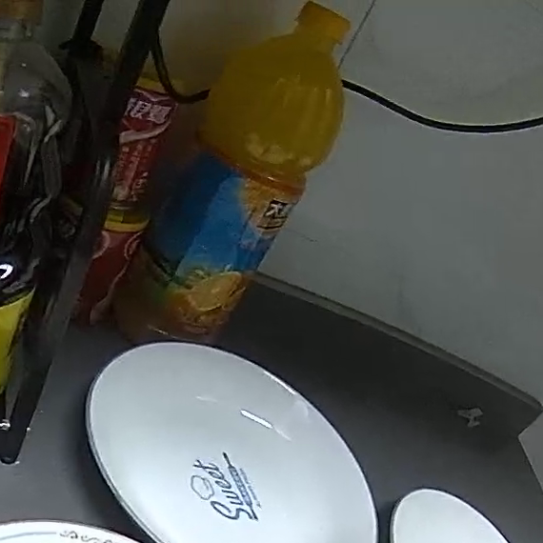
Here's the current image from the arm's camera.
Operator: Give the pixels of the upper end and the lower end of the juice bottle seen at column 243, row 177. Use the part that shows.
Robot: column 334, row 11 and column 149, row 348
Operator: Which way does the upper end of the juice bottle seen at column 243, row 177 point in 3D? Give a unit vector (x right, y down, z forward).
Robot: x=0.50, y=-0.80, z=-0.32
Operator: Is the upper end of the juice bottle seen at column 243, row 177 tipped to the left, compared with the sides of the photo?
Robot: no
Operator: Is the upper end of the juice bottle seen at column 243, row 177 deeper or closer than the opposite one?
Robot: closer
